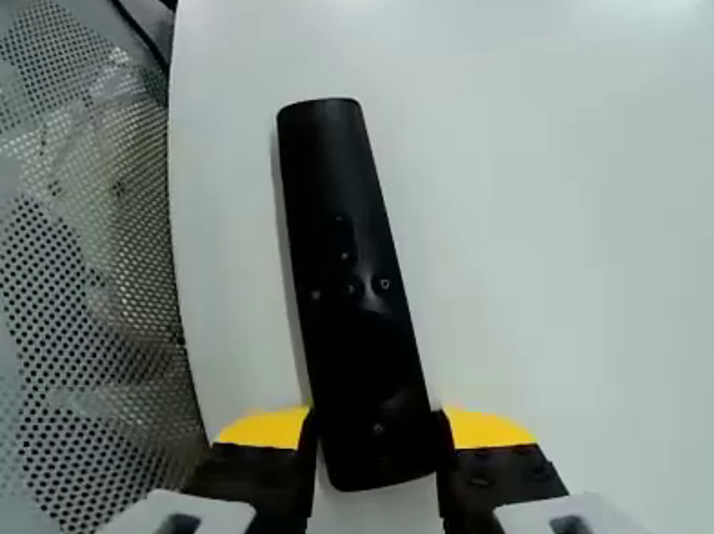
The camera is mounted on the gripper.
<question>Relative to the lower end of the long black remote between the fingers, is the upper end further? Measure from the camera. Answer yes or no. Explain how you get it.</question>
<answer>Ends: upper (323, 99); lower (379, 487)
Axis, lower to upper (right, down, forward): (-0.14, -0.95, 0.28)
Result: Yes</answer>
